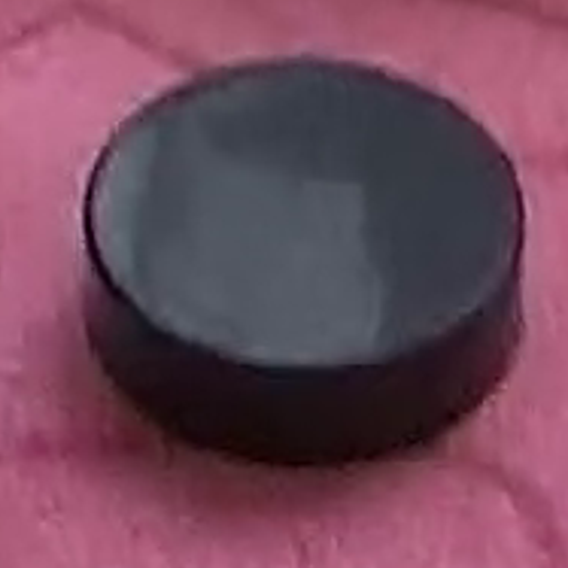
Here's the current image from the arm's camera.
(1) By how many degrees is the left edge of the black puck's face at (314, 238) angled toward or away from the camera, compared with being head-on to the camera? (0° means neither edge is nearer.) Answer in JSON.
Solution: {"direction": "none", "degrees": 0}
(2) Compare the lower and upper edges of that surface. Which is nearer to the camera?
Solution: lower
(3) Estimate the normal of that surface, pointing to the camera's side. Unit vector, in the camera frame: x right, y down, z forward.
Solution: (-0.01, -0.66, -0.75)
